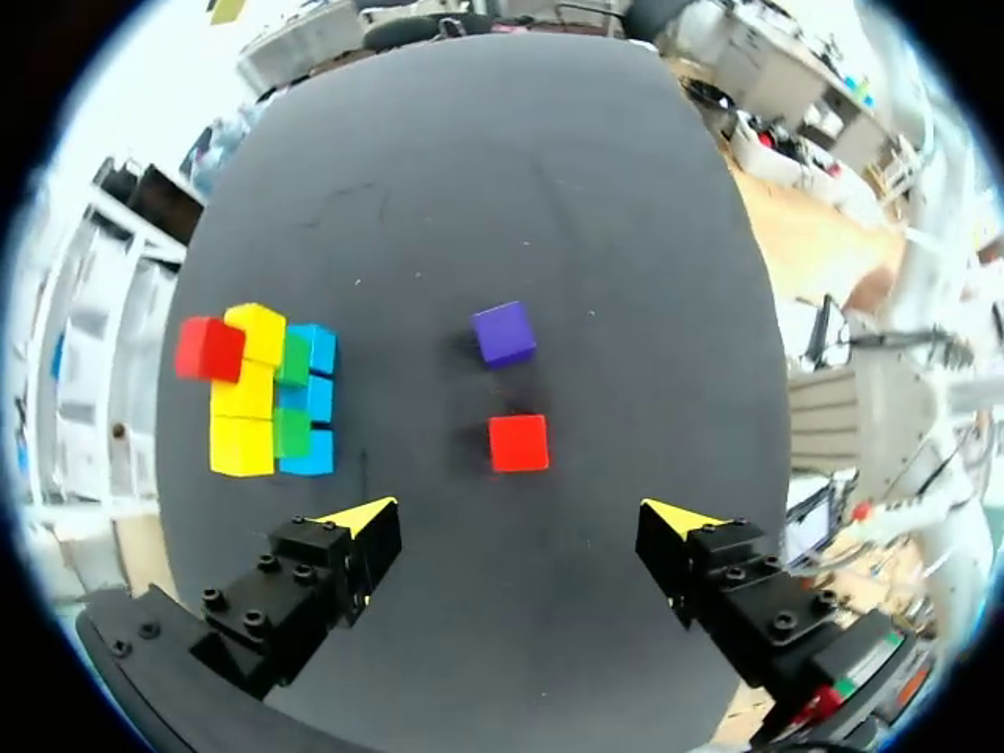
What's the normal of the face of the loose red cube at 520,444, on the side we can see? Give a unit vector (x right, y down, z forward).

x=-0.08, y=-0.16, z=-0.98

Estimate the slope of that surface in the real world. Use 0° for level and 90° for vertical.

1 deg

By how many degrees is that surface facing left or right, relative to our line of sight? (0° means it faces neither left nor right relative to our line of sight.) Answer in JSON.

{"direction": "left", "degrees": 1}

